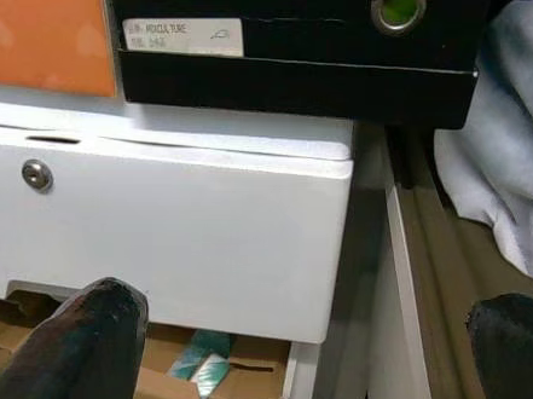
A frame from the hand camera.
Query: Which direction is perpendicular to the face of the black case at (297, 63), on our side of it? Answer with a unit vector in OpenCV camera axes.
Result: x=-0.18, y=0.50, z=-0.85
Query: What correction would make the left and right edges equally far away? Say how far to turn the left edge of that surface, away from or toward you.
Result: Turn it 8 deg toward me.
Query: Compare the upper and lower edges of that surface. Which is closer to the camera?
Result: Upper.
